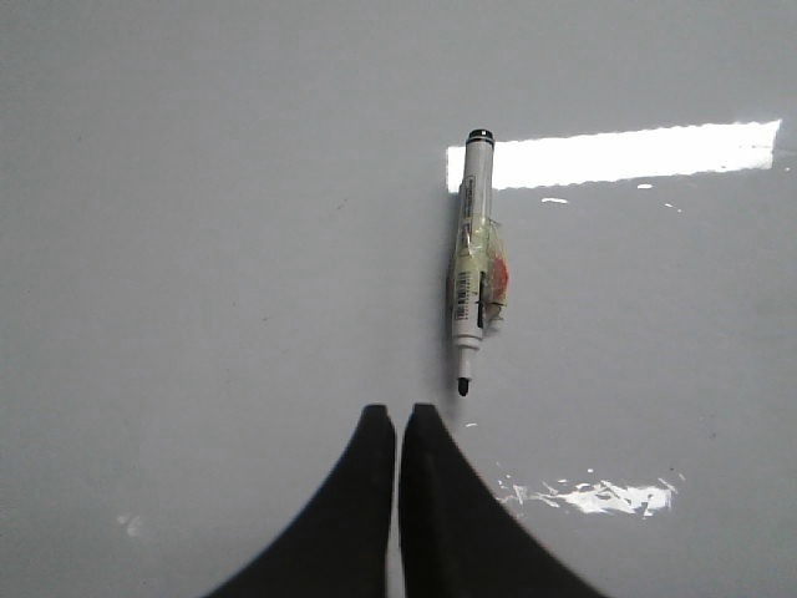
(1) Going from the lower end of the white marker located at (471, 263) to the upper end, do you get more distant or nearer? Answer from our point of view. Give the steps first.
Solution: Ends: upper (480, 130); lower (463, 395)
Axis, lower to upper (right, down, forward): (0.10, -0.95, 0.29)
Result: More distant.
